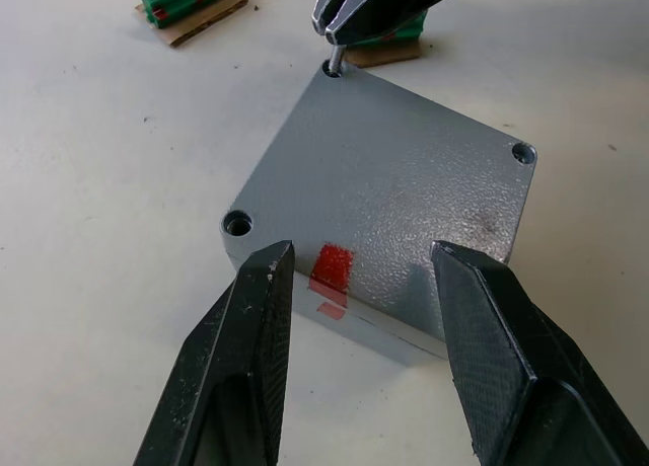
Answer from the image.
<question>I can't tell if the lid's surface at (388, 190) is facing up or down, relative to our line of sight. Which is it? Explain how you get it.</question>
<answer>Normal (right, down, forward): [0.10, -0.35, -0.93]
Result: Up.</answer>
